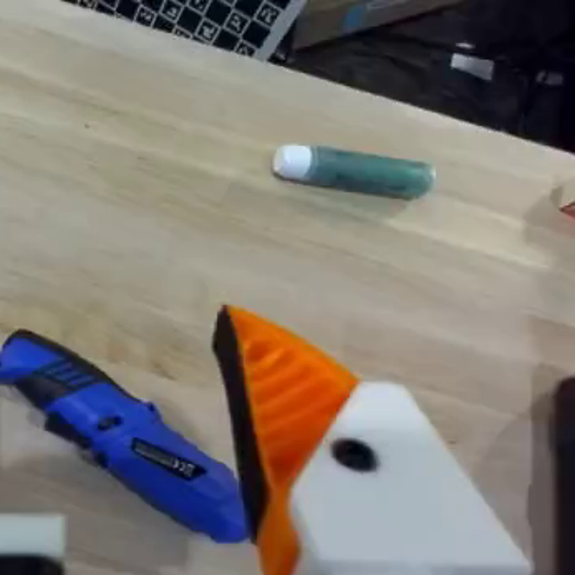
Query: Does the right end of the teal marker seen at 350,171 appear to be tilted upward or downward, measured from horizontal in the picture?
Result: downward
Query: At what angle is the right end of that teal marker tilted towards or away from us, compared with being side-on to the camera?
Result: away from us by 29 degrees
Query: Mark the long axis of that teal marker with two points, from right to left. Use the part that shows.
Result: 432,185 and 274,159
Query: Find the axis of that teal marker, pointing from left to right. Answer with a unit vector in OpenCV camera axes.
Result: [0.89, 0.14, 0.43]
